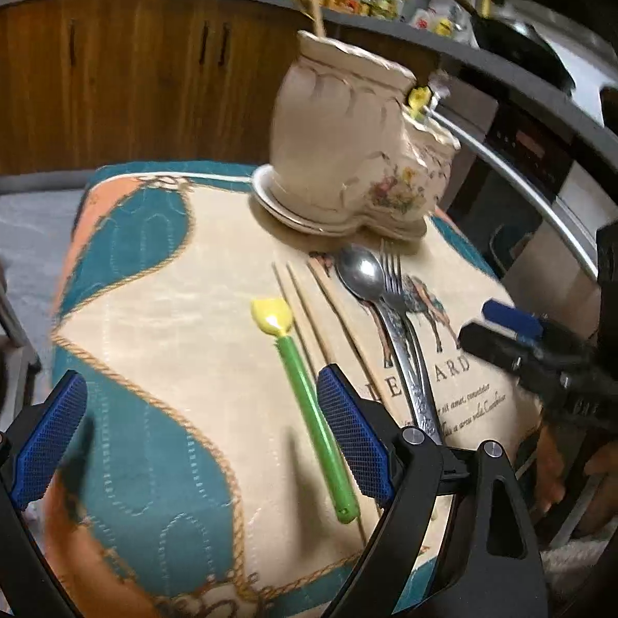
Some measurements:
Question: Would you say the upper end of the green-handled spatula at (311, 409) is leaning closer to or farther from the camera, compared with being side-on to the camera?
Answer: farther

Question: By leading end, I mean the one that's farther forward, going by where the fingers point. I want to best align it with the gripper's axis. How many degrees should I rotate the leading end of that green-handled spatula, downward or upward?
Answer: turn it down by 34 degrees

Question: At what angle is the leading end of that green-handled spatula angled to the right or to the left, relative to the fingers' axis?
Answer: left by 15 degrees

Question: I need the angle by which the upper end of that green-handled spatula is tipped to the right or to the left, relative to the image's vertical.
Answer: left by 21 degrees

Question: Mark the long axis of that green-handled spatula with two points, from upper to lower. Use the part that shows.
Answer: (264, 295) and (351, 522)

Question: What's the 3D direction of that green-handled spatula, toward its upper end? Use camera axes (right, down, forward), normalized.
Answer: x=-0.40, y=-0.78, z=0.48

